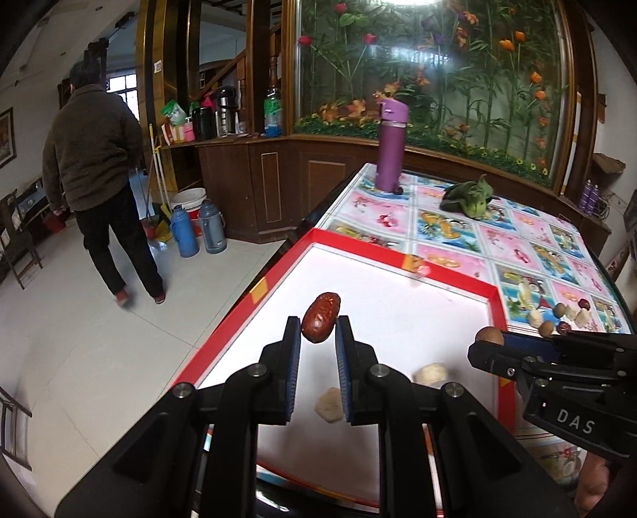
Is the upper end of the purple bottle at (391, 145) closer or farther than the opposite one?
closer
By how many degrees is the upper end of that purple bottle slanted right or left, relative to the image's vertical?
right by 5°
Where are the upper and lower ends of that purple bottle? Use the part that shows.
(394, 99) and (386, 191)
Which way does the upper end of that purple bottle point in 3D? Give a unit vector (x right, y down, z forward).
[0.00, -0.80, -0.61]
